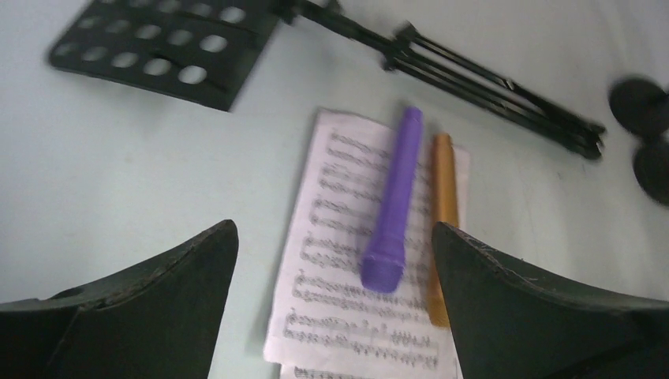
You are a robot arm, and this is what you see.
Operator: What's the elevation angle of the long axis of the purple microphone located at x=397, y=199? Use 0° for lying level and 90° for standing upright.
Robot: 4°.
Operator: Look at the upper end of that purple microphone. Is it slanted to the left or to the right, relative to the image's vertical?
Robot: Right.
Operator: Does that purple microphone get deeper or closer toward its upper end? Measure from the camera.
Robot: Deeper.
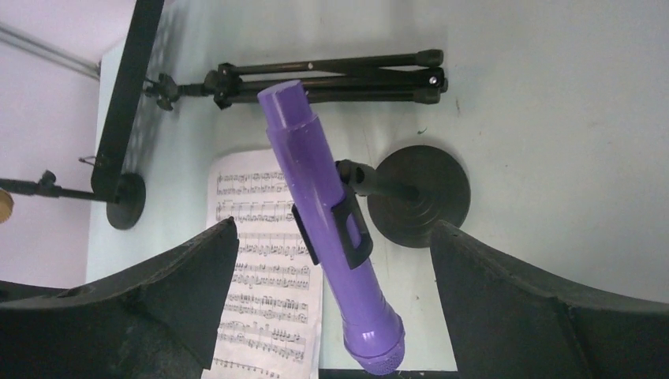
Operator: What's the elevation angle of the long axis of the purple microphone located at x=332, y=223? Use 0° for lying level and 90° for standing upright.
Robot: 40°.
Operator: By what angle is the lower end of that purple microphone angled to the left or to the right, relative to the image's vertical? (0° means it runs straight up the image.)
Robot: 22° right.
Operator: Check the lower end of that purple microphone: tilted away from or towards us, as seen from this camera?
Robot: Away.
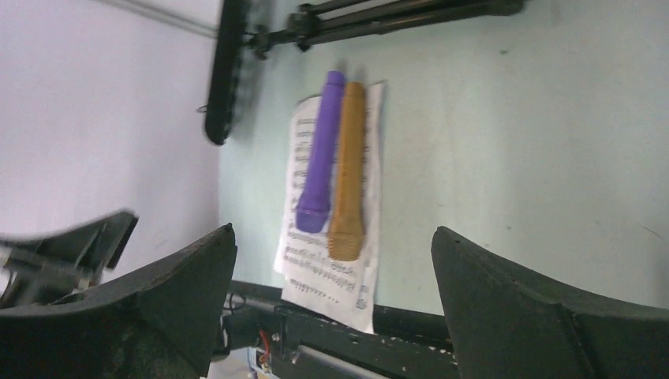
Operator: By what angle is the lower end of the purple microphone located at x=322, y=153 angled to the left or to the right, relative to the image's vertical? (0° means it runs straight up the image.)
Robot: 9° left.
